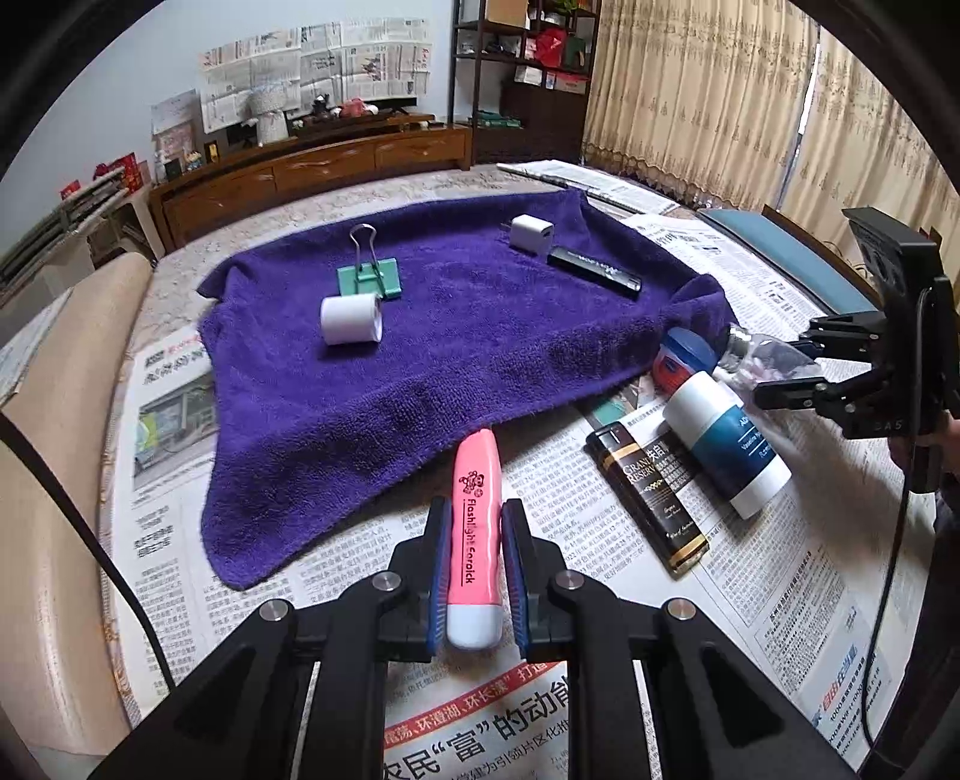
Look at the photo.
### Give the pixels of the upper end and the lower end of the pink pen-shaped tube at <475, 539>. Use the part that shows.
<477, 429> and <473, 649>

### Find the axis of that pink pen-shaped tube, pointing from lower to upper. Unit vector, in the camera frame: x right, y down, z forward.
[0.01, -0.82, 0.57]

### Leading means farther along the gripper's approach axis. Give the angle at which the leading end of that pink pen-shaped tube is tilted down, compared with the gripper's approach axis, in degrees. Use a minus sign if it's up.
-44

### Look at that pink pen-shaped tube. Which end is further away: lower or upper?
the upper end

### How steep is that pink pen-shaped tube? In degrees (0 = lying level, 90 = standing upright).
8 deg

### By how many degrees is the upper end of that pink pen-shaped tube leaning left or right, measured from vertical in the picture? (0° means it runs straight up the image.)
1 deg right

